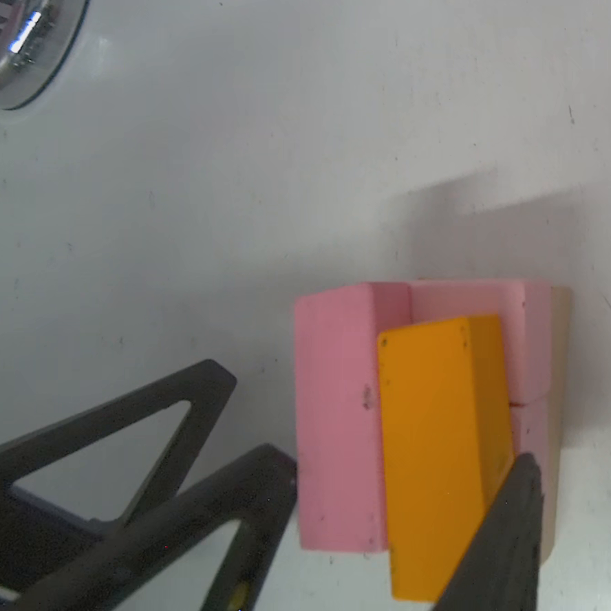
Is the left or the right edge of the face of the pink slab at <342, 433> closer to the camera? The right edge.
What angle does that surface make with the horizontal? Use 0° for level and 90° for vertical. 0°.
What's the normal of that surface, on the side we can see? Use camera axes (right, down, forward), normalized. (-0.77, 0.01, -0.64)
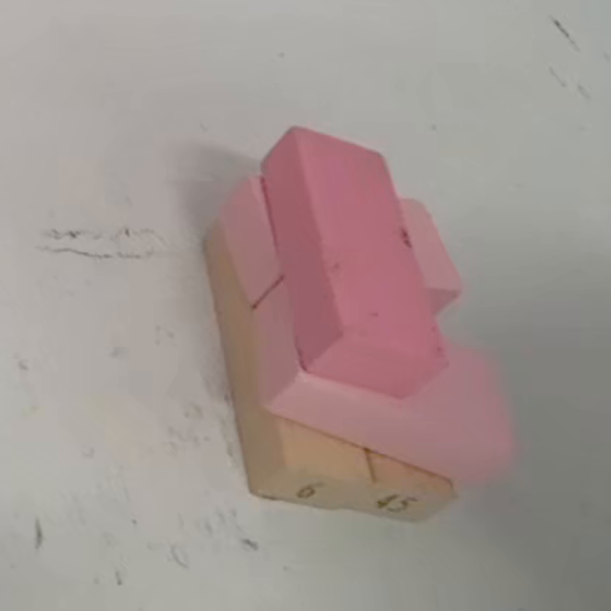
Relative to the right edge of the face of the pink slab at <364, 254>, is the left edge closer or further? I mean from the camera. Closer.
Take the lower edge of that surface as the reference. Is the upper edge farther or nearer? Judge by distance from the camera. Farther.
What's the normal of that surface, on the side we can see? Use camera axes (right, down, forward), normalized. (0.58, -0.54, -0.61)
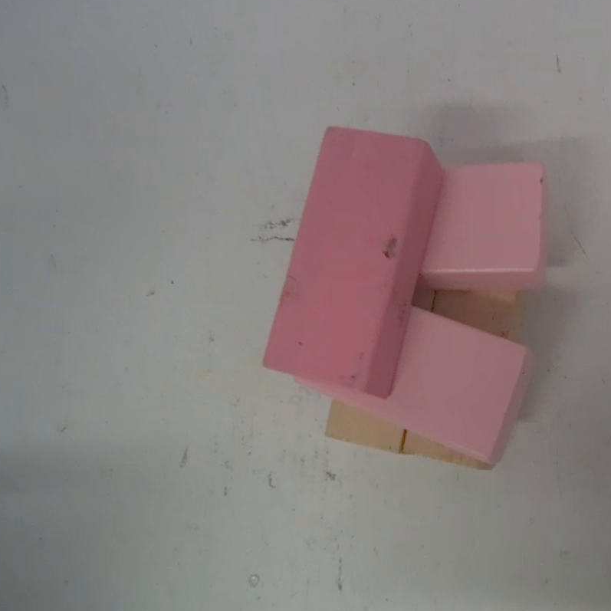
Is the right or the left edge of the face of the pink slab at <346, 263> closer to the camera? The right edge.
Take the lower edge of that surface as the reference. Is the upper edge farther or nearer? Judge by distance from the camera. Farther.
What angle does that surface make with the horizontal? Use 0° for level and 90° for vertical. 1°.
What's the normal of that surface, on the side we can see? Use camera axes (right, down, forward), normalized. (-0.47, -0.24, -0.85)
